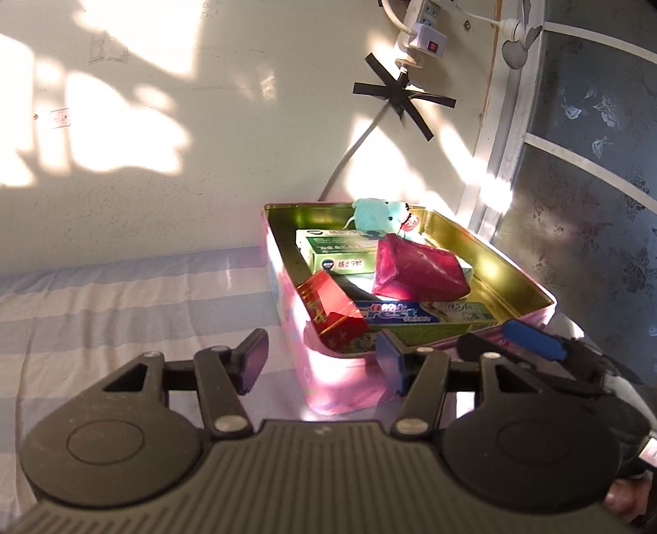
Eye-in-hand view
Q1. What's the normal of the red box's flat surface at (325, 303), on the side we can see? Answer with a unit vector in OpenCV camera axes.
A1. [-0.50, -0.69, -0.52]

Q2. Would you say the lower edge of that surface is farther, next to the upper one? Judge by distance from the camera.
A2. No.

